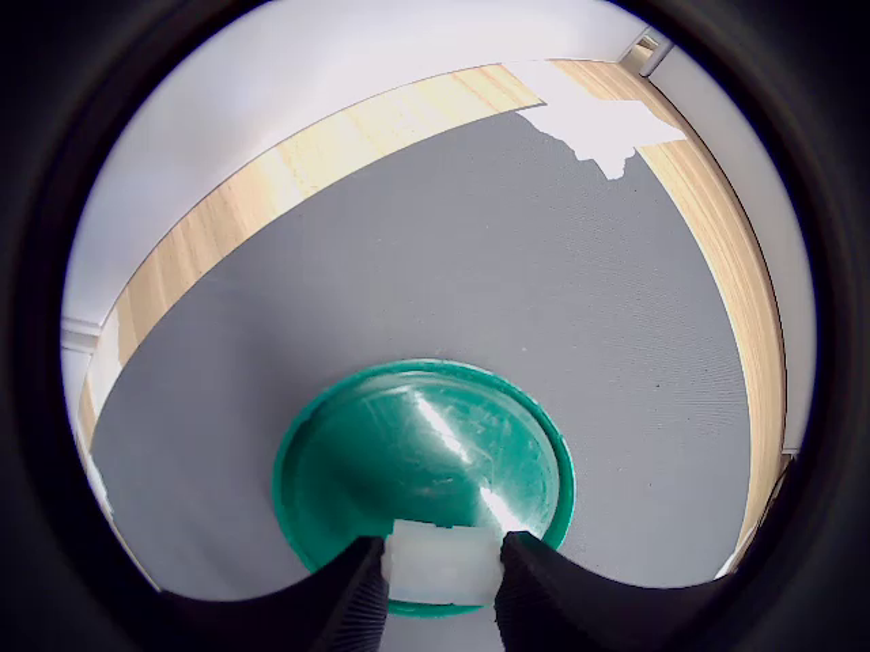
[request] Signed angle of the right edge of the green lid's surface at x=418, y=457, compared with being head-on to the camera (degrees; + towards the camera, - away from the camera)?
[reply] -2
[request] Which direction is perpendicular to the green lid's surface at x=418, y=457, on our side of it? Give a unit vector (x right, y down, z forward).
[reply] x=0.08, y=-0.10, z=-0.99
